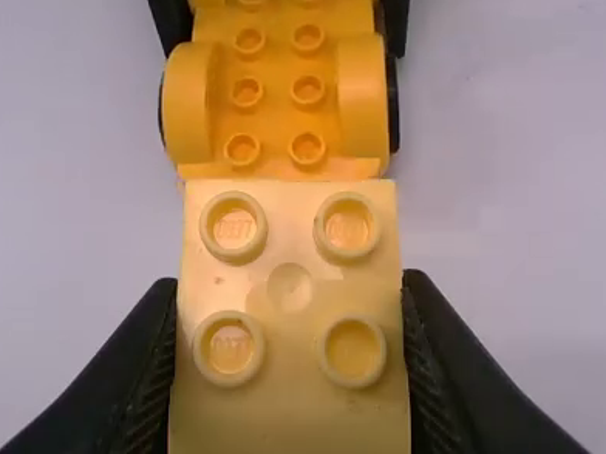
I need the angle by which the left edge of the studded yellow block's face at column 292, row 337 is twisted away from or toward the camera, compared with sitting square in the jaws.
1 deg away from the camera
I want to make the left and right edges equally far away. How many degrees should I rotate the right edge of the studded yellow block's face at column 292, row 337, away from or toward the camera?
Turn it 1 deg away from the camera
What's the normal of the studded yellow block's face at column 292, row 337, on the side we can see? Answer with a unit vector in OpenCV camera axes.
x=0.00, y=-0.22, z=-0.98
